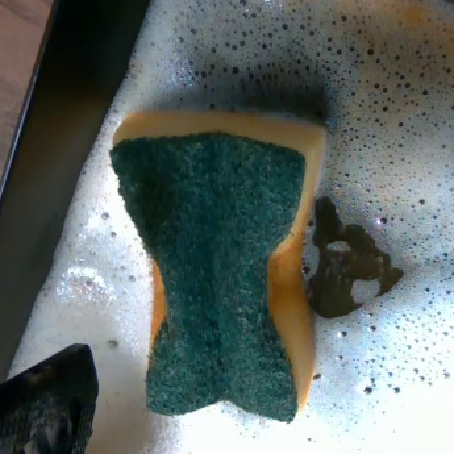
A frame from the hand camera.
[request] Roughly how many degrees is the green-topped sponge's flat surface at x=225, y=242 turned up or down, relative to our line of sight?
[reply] 24° down
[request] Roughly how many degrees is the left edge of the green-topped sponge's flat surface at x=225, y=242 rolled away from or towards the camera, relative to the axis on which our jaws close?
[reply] 3° away from the camera
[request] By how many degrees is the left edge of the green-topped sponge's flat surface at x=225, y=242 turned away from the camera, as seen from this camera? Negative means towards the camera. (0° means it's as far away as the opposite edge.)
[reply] 11
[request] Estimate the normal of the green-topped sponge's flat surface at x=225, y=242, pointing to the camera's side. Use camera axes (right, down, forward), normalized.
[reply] x=-0.17, y=0.37, z=-0.91
